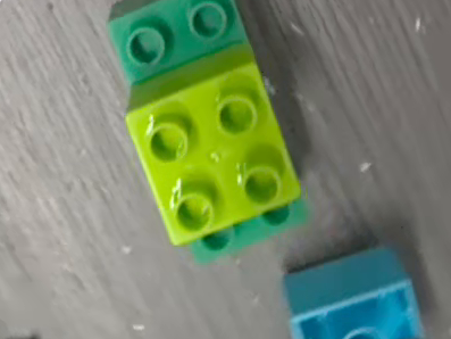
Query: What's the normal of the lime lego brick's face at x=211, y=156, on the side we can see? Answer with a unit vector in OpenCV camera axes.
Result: (0.05, 0.35, -0.94)
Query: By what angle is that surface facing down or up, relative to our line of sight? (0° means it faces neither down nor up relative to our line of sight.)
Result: Down by 20 deg.
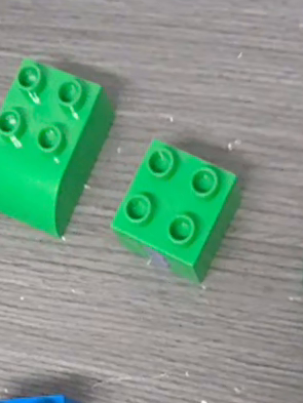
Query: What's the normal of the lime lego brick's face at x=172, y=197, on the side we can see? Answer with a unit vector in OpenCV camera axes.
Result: (-0.25, -0.36, -0.90)
